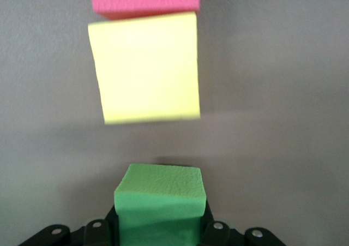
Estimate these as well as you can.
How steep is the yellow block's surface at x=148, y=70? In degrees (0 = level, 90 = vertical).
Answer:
2 degrees
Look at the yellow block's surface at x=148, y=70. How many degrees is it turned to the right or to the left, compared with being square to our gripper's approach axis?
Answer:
left by 4 degrees
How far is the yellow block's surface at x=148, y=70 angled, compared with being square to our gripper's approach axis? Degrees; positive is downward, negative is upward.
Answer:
17
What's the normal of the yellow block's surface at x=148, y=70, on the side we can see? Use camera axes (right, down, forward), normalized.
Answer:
x=-0.06, y=0.32, z=-0.94
